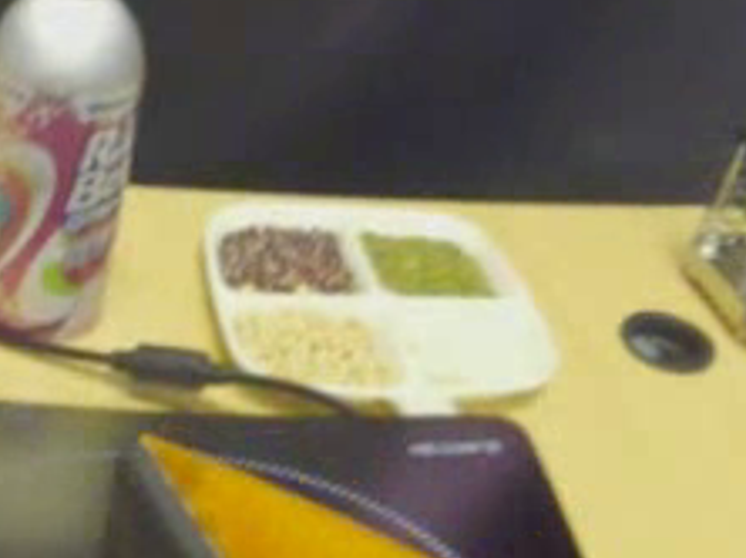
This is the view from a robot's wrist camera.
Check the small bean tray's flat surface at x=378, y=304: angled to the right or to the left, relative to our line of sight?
right

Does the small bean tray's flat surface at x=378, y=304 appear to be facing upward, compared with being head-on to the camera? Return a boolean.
true

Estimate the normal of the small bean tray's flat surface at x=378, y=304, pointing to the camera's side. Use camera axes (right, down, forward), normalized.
[0.21, -0.82, -0.54]

